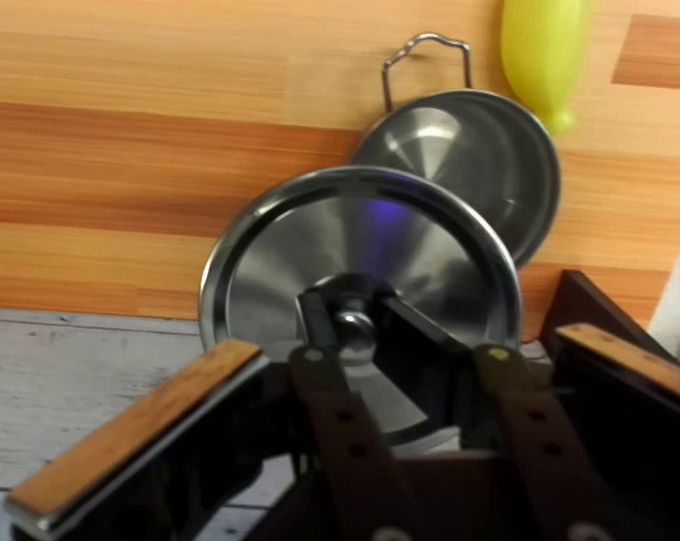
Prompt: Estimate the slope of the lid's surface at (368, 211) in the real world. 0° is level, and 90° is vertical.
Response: 17 degrees

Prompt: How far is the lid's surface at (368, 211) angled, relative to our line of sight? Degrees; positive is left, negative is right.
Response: -8

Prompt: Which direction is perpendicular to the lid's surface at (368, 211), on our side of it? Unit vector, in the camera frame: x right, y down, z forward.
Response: x=0.10, y=0.14, z=-0.98

